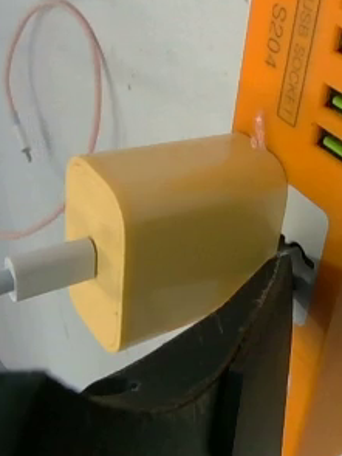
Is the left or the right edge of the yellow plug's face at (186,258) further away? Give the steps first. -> Normal (right, down, forward): (0.46, 0.47, -0.75)
Result: right
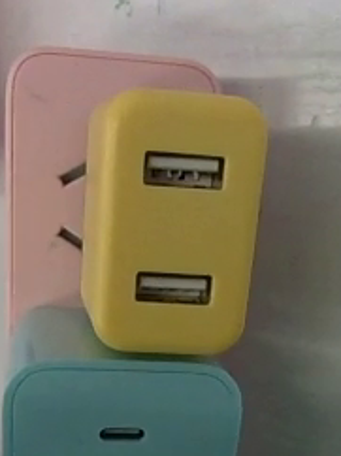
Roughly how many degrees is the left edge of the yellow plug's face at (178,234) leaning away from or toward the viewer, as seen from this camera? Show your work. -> Normal (right, down, forward): (0.13, 0.08, -0.99)
Result: toward by 8°
